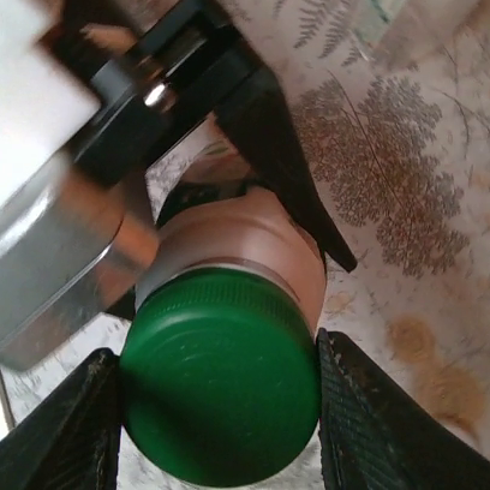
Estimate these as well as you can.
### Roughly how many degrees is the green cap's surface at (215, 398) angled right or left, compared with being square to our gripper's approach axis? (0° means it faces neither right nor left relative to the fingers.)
Left by 4°

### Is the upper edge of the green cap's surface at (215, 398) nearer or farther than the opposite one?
Nearer

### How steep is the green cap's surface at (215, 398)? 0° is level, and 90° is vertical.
29°

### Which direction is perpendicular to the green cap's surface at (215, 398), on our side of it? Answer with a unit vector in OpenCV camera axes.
[0.01, 0.35, -0.94]

